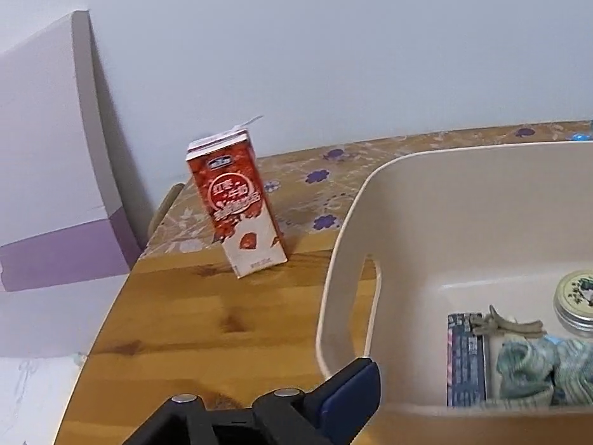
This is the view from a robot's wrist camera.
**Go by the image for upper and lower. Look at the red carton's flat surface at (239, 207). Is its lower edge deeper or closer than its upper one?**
Deeper.

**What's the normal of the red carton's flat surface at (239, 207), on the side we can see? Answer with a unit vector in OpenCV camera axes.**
(0.11, 0.52, -0.85)

